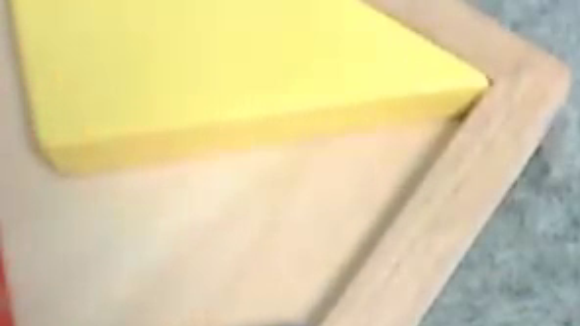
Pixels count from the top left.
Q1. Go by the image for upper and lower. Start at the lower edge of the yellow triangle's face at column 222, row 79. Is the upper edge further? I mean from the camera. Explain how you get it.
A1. Normal (right, down, forward): [-0.17, -0.50, -0.85]
Result: yes

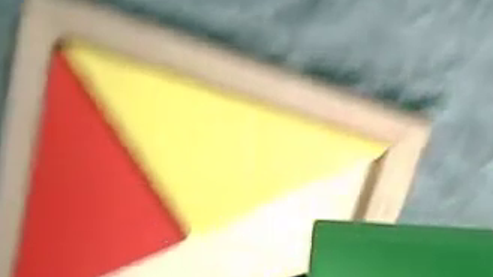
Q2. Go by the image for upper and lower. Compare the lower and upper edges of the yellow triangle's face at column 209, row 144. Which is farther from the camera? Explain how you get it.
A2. Normal (right, down, forward): [-0.23, 0.29, -0.93]
Result: the lower edge

